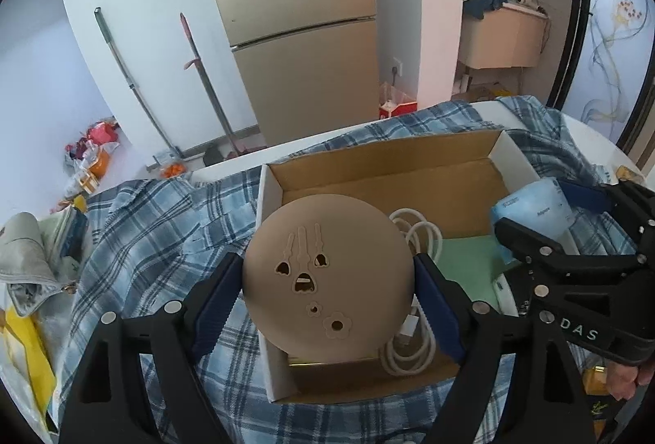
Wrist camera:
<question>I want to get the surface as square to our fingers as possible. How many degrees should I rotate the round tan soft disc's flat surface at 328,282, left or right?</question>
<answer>turn it 5 degrees right</answer>
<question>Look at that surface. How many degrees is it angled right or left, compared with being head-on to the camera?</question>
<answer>3 degrees left</answer>
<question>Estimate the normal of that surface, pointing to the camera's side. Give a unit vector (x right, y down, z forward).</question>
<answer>(-0.06, -0.18, -0.98)</answer>
